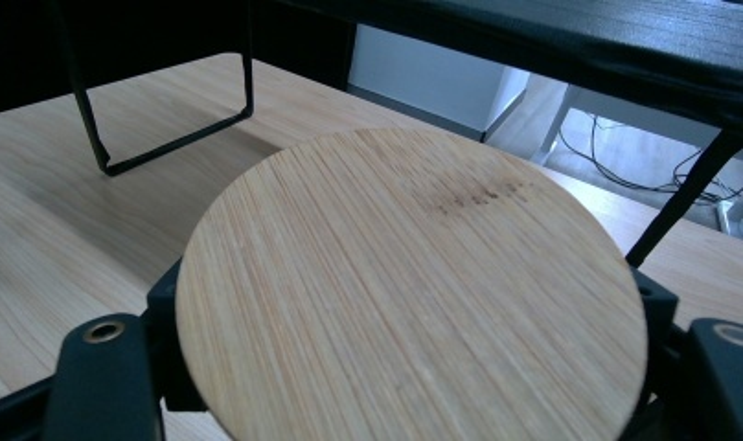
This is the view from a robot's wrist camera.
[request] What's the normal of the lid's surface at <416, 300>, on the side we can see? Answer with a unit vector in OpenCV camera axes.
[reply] [0.03, -0.65, -0.76]
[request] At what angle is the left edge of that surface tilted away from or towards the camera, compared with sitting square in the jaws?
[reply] Away by 1 deg
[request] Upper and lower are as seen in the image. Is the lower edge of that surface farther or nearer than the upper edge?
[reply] Nearer
